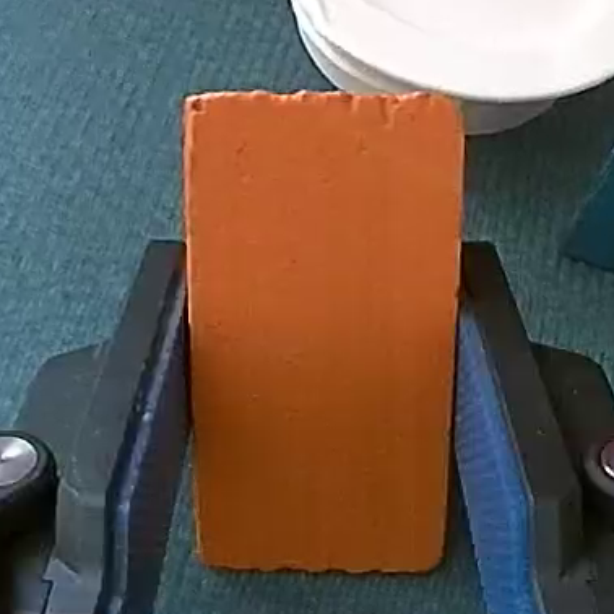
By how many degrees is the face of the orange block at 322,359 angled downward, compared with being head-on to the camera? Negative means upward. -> 24
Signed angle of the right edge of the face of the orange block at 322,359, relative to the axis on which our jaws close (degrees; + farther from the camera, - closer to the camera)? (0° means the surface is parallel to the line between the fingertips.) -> 1
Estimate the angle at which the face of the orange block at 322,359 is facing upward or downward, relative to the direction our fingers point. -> 11° upward
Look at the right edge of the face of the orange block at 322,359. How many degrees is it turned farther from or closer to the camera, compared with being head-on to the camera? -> 1° farther from the camera
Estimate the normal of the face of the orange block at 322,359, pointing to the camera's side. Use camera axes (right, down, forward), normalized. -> x=0.01, y=0.36, z=-0.93
